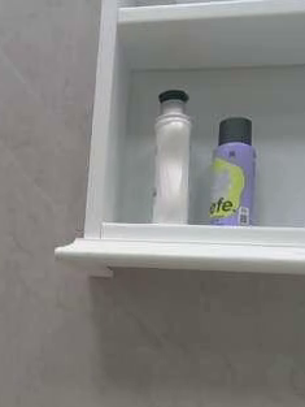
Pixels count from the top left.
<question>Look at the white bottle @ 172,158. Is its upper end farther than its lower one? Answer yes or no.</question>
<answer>yes</answer>
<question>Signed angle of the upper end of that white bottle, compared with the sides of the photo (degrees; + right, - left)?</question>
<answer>1</answer>
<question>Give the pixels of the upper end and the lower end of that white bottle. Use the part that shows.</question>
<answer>172,90 and 171,223</answer>
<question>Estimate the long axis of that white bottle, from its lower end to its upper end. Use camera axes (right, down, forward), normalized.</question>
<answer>[0.00, -0.96, 0.26]</answer>
